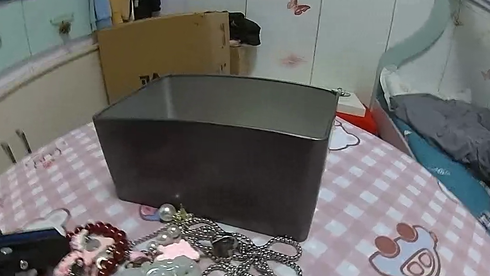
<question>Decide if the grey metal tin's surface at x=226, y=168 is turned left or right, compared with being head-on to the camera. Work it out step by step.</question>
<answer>Normal (right, down, forward): x=-0.33, y=0.42, z=-0.85
Result: Left.</answer>
